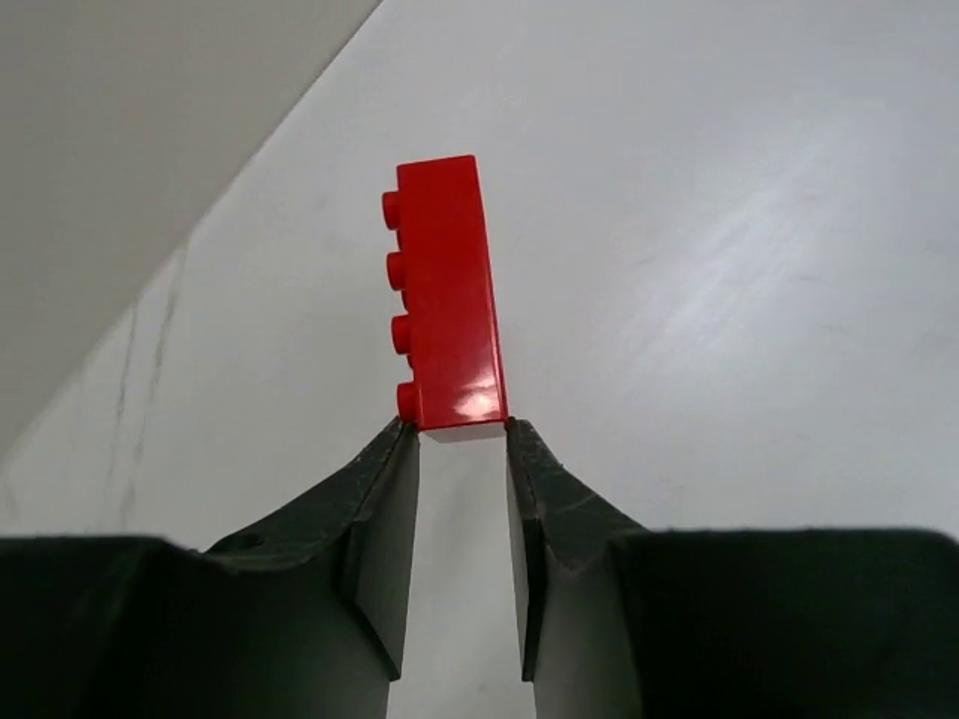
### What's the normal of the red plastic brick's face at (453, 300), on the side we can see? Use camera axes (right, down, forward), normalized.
[-0.17, -0.22, -0.96]

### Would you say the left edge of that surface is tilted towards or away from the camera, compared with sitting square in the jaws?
away from the camera

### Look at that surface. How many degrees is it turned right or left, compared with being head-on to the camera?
13 degrees left

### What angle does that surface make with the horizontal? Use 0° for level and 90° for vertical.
5 degrees

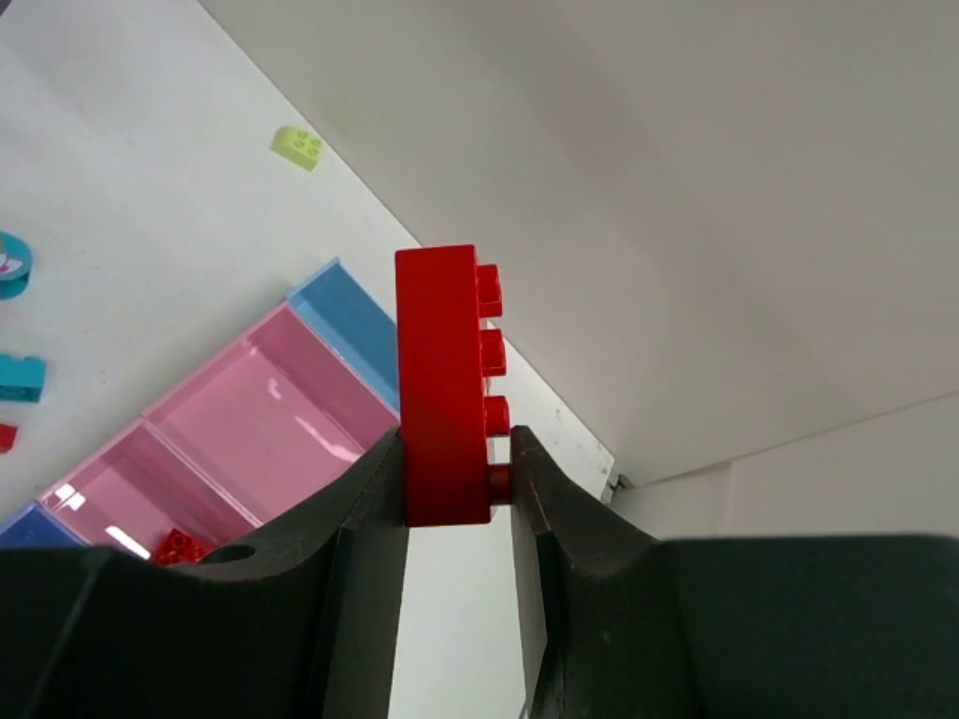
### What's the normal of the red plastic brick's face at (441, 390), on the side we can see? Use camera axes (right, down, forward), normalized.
[-0.04, -0.08, -1.00]

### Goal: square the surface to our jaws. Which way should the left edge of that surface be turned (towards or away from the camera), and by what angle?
turn it 2 degrees towards the camera

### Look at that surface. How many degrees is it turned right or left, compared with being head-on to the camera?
6 degrees left

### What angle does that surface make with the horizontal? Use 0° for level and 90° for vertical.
46 degrees

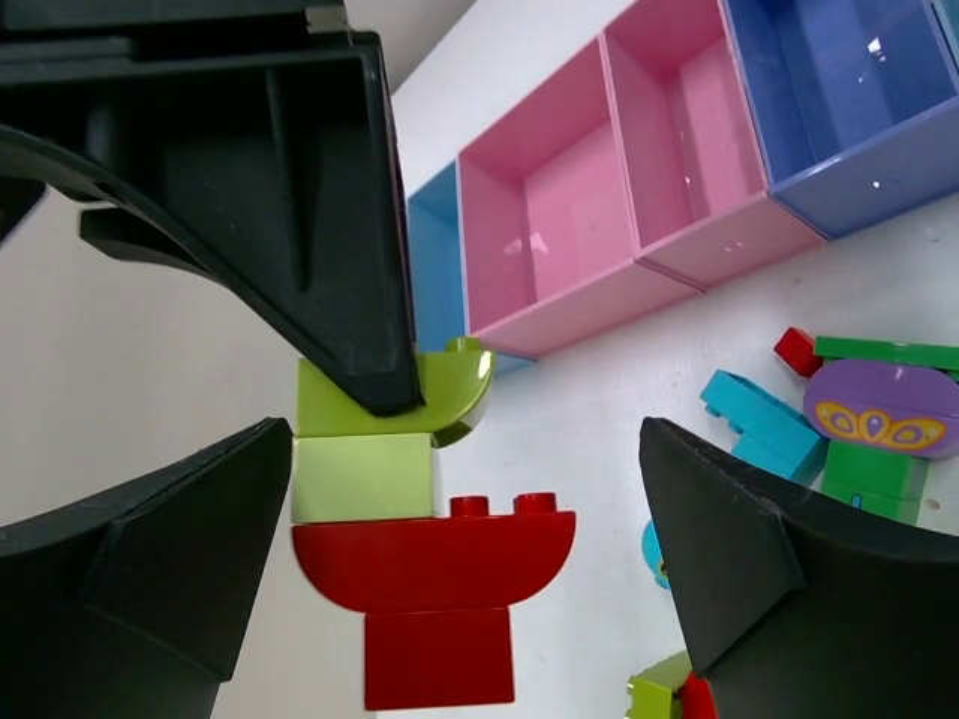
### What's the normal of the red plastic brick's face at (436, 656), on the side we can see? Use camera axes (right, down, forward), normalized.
[-0.03, -0.20, -0.98]

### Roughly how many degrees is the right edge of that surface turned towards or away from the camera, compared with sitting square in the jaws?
1 degree towards the camera

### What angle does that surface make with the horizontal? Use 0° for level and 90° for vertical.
49 degrees

